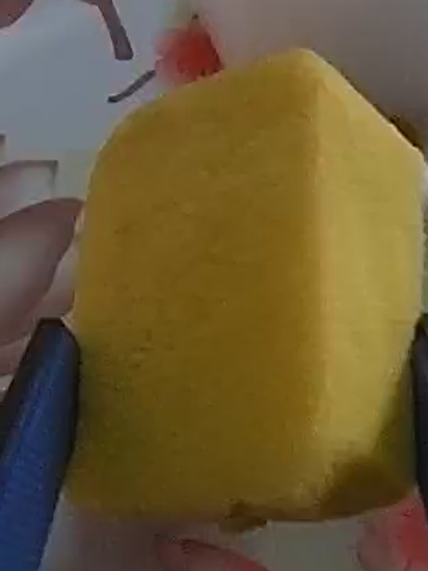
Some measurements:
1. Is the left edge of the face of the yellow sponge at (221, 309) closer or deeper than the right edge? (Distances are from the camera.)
Deeper
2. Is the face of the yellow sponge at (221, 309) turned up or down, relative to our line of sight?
Up
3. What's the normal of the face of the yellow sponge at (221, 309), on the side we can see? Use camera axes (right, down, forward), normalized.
(-0.49, -0.29, -0.82)
